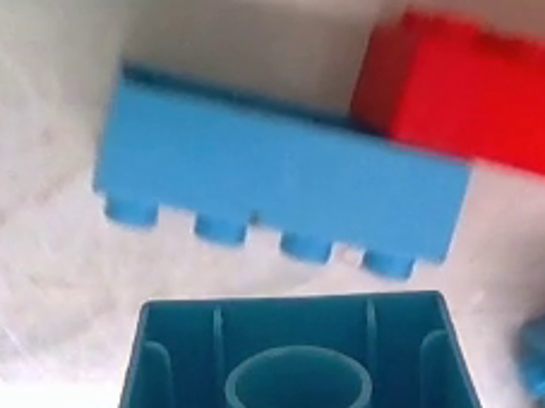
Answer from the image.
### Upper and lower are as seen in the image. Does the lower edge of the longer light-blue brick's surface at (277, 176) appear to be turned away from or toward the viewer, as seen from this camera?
away from the viewer

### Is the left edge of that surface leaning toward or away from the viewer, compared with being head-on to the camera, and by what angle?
toward the viewer by 9°

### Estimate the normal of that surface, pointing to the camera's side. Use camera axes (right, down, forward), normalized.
x=0.15, y=0.25, z=-0.96

